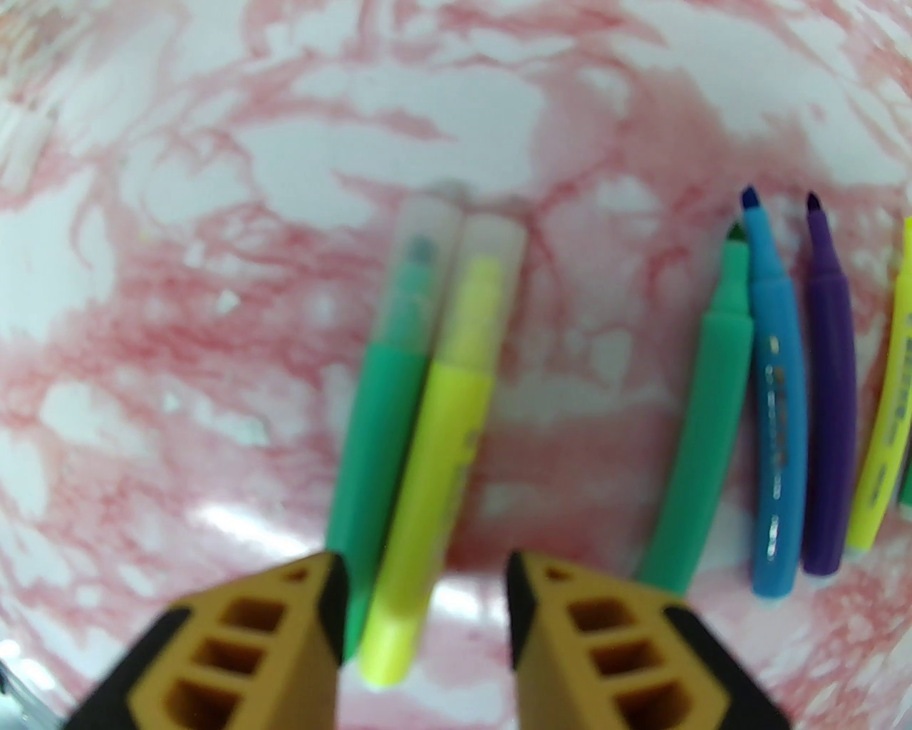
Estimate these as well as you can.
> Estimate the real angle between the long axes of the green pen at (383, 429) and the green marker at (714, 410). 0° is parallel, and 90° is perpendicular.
3 degrees
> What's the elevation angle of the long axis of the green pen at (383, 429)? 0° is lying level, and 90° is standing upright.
5 degrees
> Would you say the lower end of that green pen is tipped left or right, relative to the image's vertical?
left
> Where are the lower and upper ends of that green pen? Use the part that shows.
(338, 656) and (434, 195)
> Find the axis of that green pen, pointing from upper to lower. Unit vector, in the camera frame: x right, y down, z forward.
(-0.20, 0.98, -0.04)
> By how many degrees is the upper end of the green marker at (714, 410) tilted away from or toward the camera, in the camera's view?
0 degrees
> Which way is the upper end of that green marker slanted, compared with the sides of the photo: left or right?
right
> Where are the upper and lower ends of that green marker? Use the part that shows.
(736, 224) and (660, 589)
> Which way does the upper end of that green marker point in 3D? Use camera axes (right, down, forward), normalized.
(0.20, -0.98, -0.02)
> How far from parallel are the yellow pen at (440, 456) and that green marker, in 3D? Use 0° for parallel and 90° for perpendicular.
4 degrees
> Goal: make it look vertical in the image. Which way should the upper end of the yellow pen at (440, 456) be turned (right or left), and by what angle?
turn it left by 15 degrees
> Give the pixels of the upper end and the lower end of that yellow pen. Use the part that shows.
(500, 215) and (375, 685)
